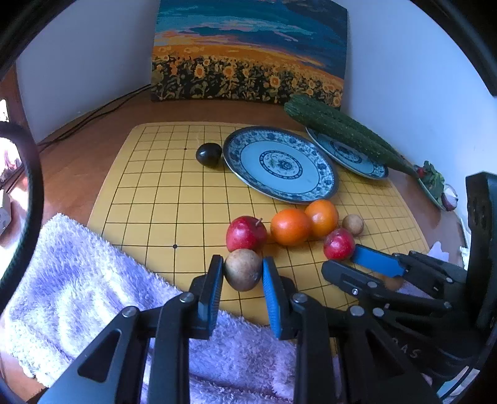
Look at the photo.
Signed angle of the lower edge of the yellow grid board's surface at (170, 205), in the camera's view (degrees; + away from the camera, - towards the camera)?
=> -40
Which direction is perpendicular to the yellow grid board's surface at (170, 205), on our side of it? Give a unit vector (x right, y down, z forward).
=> [0.19, -0.65, -0.74]
